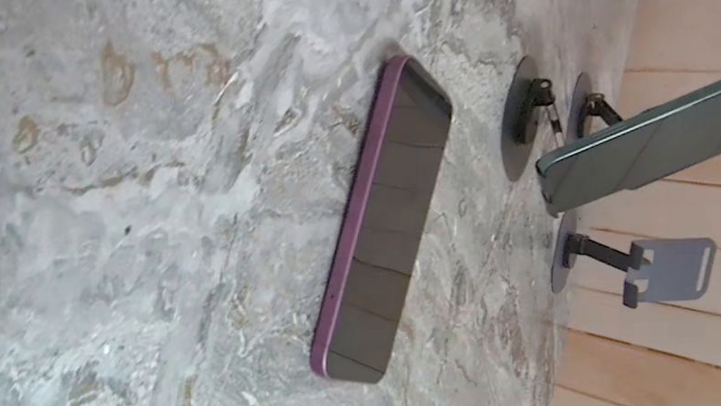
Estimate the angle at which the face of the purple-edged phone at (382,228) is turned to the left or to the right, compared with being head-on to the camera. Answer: to the right by 64 deg
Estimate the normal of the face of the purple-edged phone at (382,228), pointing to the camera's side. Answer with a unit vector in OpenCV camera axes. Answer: x=0.87, y=0.17, z=-0.47
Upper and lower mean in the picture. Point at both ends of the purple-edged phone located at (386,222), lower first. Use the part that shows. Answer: (346,384) and (427,57)
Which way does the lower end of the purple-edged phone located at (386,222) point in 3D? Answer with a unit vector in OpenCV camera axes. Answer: x=-0.25, y=0.96, z=-0.10
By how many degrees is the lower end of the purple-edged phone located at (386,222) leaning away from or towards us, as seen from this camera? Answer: towards us by 5 deg
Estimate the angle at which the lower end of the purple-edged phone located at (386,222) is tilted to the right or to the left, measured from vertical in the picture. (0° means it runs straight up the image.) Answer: to the left by 14 deg
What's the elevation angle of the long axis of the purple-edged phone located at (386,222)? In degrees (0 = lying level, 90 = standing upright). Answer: 2 deg
